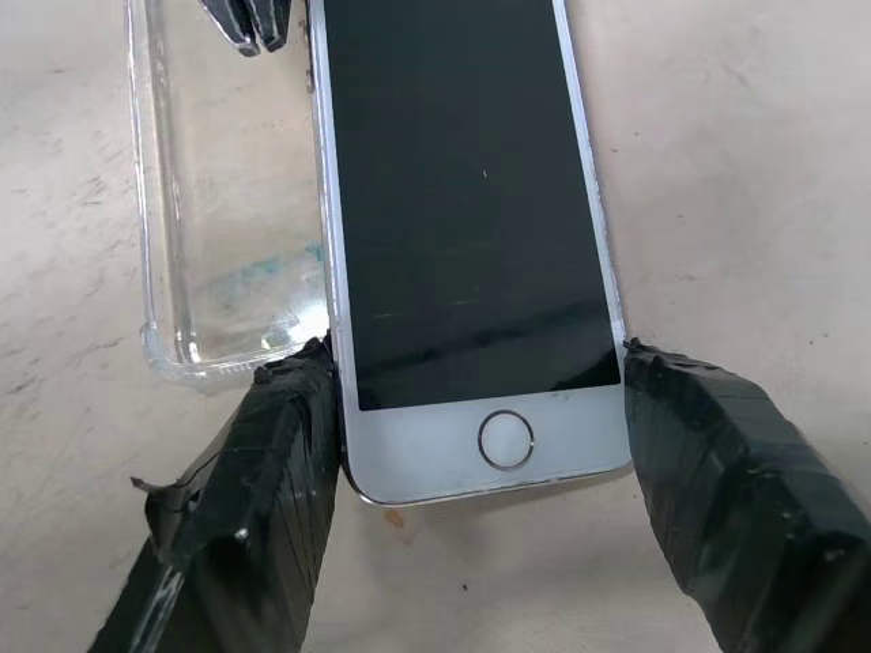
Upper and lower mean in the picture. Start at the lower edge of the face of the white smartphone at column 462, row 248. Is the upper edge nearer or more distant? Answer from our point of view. more distant
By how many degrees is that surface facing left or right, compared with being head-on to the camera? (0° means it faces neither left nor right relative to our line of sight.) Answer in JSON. {"direction": "right", "degrees": 16}
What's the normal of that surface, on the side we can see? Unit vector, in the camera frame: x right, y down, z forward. [0.21, -0.23, -0.95]
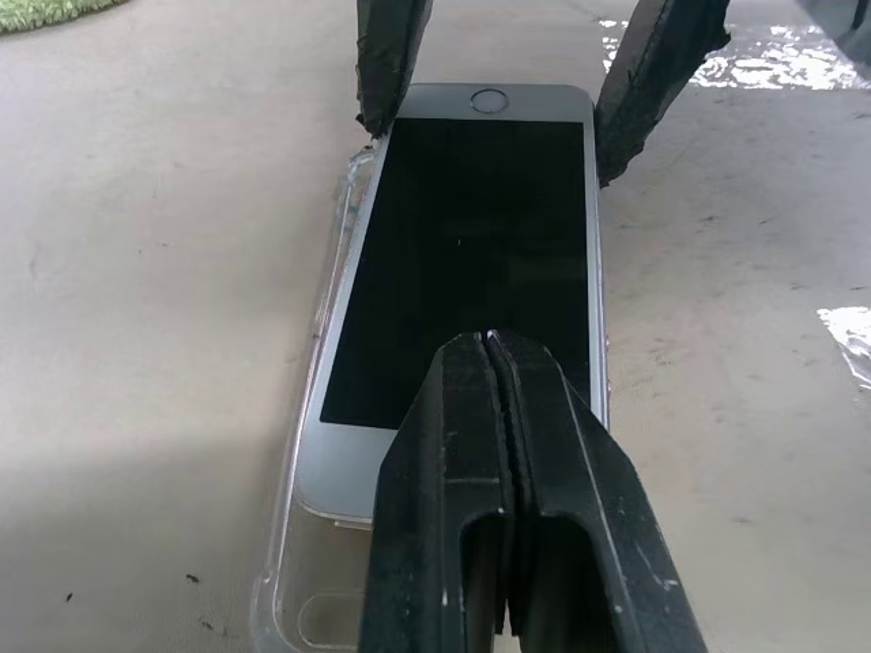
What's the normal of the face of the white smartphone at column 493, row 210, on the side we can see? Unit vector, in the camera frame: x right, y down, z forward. [-0.03, -0.46, -0.89]
